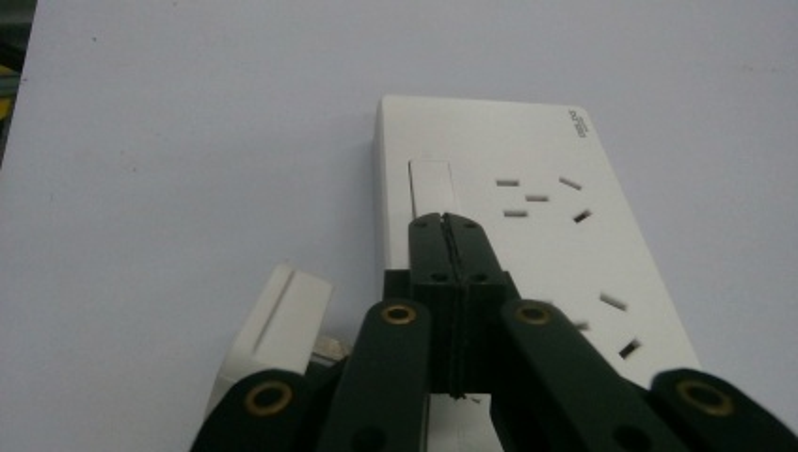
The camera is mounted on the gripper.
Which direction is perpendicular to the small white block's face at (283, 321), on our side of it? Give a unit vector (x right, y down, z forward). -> x=0.46, y=-0.72, z=-0.53
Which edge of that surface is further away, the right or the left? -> right
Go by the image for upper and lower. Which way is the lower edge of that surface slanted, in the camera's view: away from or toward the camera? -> toward
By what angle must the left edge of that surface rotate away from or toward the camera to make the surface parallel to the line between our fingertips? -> turn it away from the camera by 27 degrees
